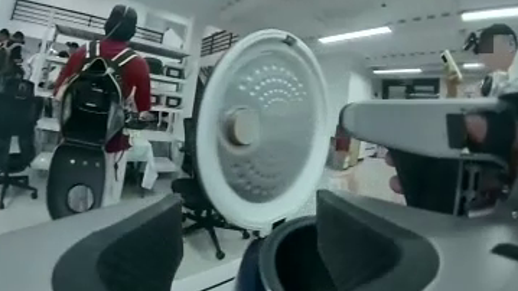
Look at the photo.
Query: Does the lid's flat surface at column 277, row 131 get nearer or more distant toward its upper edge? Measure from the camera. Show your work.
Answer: Normal (right, down, forward): (0.73, 0.16, -0.66)
Result: Nearer
